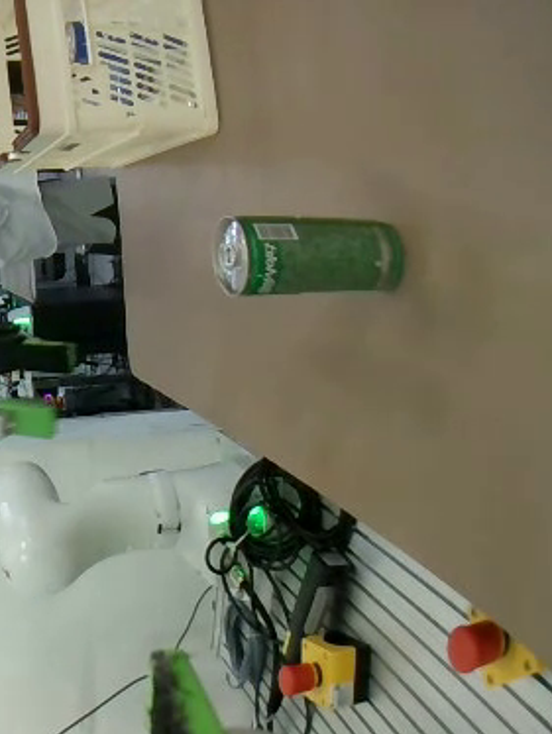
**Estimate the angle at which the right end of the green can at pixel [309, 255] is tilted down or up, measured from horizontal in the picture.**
1° down

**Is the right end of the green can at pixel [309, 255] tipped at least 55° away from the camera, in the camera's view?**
nope

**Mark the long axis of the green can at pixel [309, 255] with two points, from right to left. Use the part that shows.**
[403, 257] and [214, 255]

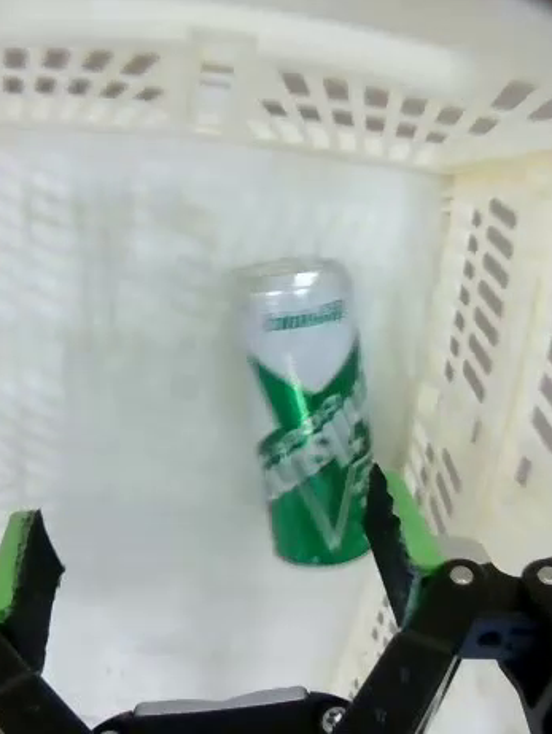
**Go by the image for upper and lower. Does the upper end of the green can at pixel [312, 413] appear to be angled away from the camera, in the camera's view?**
nope

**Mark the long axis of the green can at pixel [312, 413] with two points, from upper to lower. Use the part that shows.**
[301, 259] and [315, 567]

